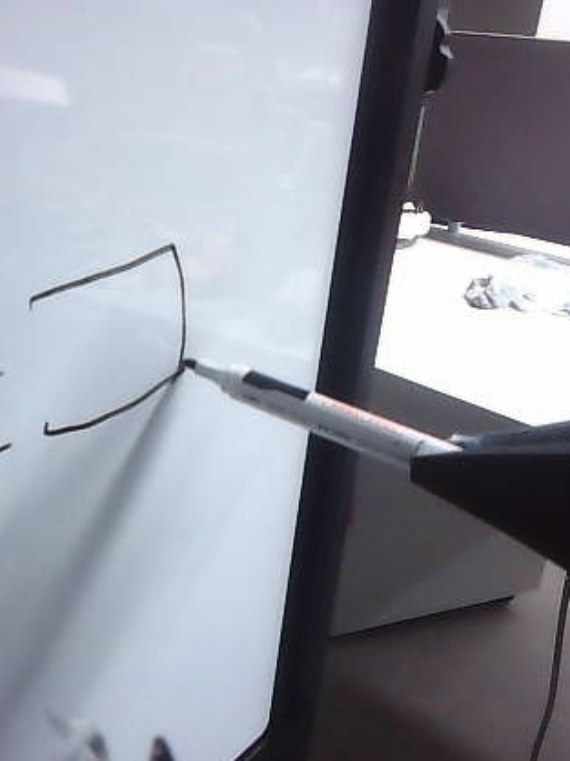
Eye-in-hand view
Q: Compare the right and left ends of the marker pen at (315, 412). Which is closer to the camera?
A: Right.
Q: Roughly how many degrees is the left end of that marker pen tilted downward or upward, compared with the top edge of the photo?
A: Up by 21 degrees.
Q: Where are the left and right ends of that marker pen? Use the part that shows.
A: (184, 361) and (451, 466)
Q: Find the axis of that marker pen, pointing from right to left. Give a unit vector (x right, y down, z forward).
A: (-0.86, -0.33, 0.38)
